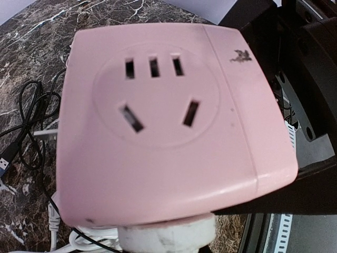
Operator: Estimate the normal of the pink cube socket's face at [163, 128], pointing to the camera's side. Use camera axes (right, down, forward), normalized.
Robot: (0.11, -0.40, -0.91)
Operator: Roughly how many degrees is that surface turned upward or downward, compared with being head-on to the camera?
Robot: upward by 23°
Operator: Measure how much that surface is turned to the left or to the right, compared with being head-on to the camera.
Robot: to the right by 5°
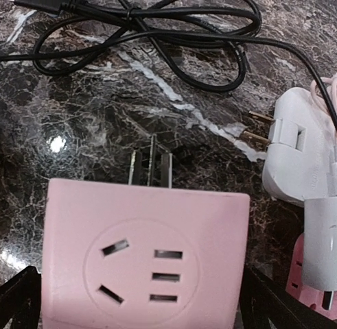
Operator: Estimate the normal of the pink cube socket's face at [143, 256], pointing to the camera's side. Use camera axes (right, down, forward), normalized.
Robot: (0.13, -0.15, -0.98)
